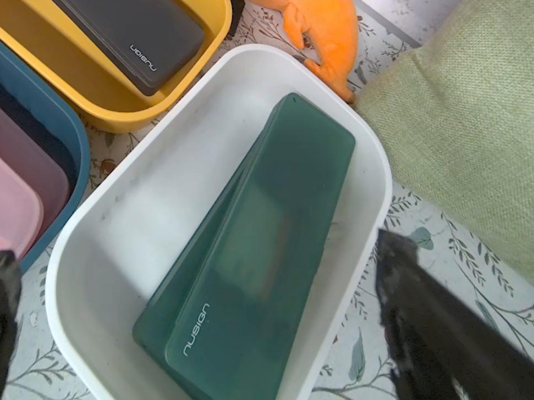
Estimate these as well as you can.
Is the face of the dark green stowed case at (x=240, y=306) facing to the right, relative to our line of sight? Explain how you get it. Normal (right, down, forward): x=0.45, y=-0.23, z=-0.87
Result: Yep.
